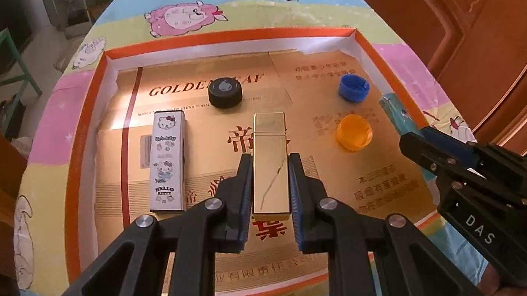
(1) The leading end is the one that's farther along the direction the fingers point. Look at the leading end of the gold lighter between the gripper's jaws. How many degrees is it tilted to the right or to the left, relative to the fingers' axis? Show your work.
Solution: Ends: upper (269, 112); lower (272, 220)
Axis, lower to upper (right, down, forward): (-0.01, -0.88, 0.48)
Fingers: (0.02, -0.45, 0.89)
Result: 2° left.
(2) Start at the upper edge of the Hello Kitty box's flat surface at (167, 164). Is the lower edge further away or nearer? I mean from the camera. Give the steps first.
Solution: Normal (right, down, forward): (0.09, -0.39, -0.92)
Result: Nearer.
